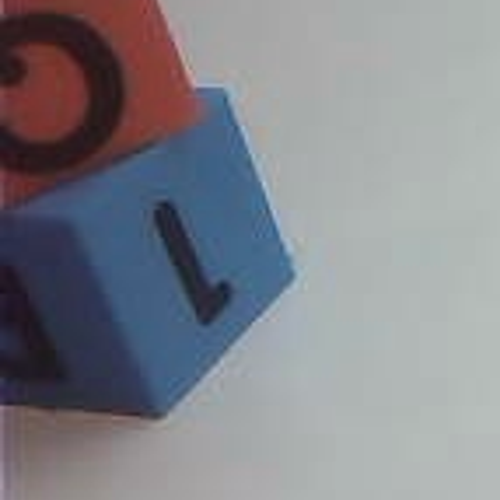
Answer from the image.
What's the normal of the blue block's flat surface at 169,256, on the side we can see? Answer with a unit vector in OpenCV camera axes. x=0.80, y=0.05, z=-0.59
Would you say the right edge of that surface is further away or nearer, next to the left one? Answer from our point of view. Further away.
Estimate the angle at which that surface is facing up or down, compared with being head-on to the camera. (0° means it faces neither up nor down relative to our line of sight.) 5° down.
